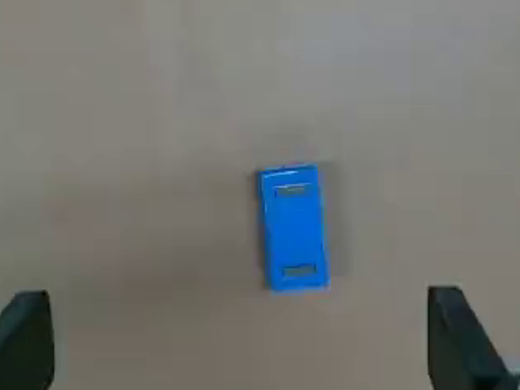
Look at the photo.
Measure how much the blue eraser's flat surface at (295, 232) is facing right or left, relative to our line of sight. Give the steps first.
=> Normal (right, down, forward): (0.01, 0.21, -0.98)
Result: Right by 4°.
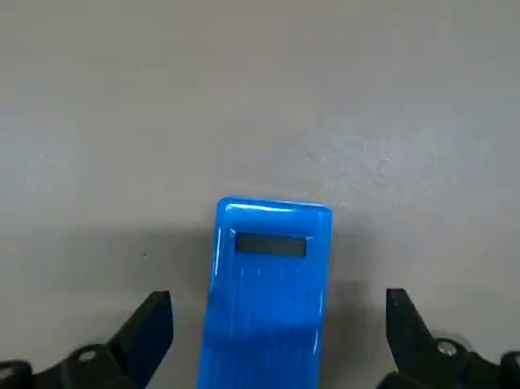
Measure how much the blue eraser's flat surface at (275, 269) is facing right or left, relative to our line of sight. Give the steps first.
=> Normal (right, down, forward): (-0.06, -0.03, -1.00)
Result: Left by 1°.
